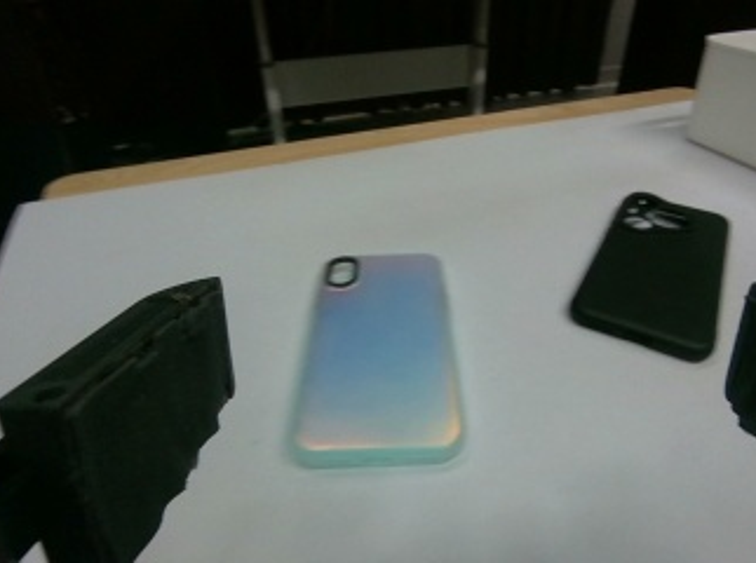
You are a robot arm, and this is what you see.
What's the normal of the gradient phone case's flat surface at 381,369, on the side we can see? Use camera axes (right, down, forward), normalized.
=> (-0.02, -0.78, -0.63)
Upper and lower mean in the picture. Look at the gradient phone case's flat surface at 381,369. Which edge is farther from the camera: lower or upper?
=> the upper edge
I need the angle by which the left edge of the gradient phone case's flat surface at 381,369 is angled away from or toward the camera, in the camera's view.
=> away from the camera by 2°
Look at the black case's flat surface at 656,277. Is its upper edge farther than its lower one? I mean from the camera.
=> yes
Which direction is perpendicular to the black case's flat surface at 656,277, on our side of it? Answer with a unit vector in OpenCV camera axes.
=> (-0.04, -0.80, -0.60)
